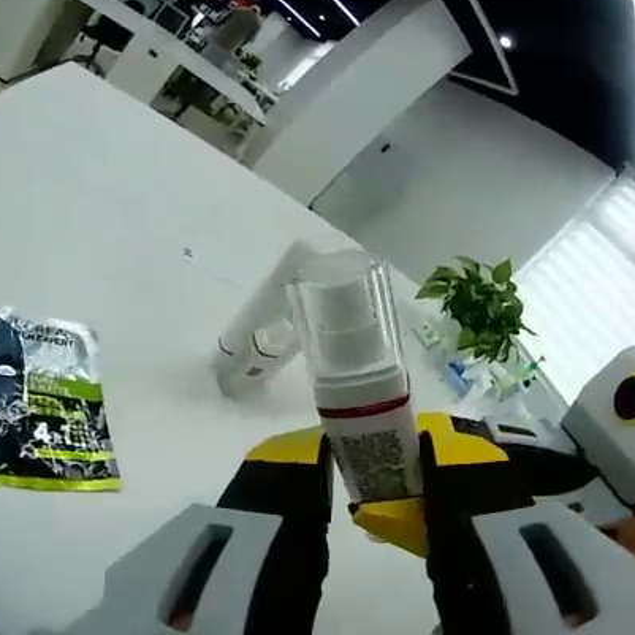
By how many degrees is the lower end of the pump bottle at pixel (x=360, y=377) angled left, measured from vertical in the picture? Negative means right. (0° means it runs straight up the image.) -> -11
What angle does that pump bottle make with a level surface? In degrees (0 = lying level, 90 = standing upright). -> 34°
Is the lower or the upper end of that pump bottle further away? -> Lower
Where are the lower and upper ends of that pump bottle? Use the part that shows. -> (x=387, y=502) and (x=336, y=249)
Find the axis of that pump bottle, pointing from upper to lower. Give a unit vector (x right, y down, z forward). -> [0.19, 0.97, 0.15]
